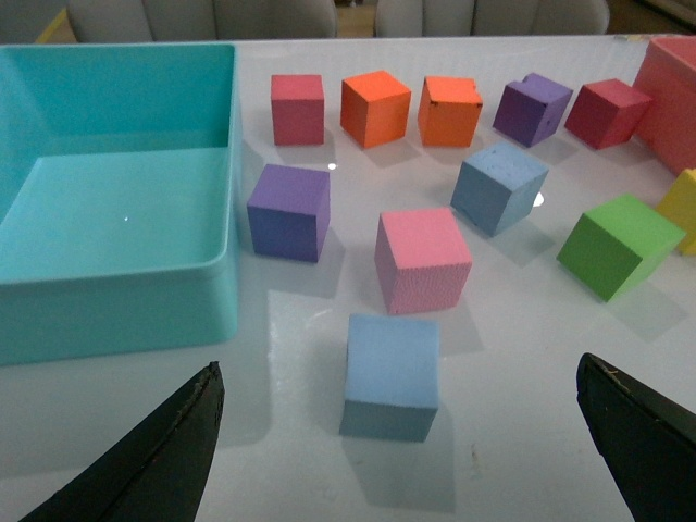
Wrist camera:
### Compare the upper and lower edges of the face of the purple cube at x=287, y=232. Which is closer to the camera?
The upper edge.

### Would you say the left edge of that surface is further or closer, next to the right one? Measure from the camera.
Further.

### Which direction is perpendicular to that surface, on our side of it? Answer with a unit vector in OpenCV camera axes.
[-0.14, 0.75, -0.64]

